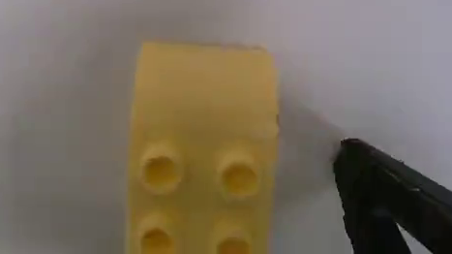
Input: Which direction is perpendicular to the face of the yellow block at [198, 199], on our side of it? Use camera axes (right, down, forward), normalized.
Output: x=0.12, y=0.32, z=-0.94
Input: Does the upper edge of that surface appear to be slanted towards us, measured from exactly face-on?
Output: yes
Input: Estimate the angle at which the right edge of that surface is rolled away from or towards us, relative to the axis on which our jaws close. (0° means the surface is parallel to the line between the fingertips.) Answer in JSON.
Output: {"direction": "towards", "degrees": 3}
